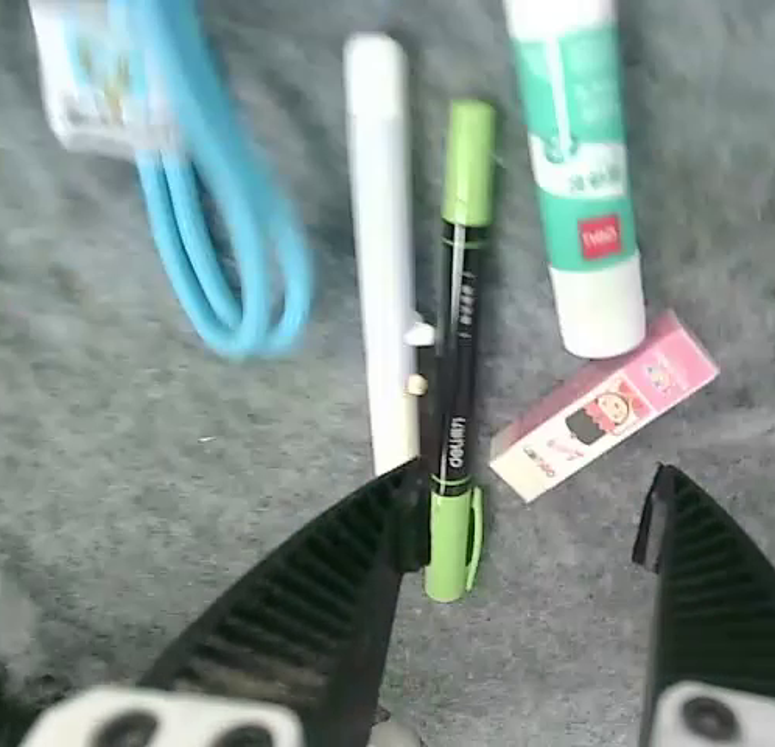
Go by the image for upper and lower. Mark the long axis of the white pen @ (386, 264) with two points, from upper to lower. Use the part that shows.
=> (367, 33) and (403, 471)
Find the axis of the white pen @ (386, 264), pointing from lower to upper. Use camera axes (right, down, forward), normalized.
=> (-0.08, -0.90, -0.43)
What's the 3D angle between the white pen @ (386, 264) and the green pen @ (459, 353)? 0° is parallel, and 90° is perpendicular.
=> 5°.
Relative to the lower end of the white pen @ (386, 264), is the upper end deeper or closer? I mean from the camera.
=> Closer.
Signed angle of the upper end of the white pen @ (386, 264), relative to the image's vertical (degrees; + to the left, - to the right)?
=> 5
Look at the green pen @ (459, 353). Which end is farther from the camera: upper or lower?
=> Lower.
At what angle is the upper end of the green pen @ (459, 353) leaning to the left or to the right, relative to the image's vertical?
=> 3° right.
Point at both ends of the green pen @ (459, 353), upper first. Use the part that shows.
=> (472, 99) and (447, 601)
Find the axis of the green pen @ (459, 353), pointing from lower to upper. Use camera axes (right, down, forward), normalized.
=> (0.00, -0.89, -0.45)
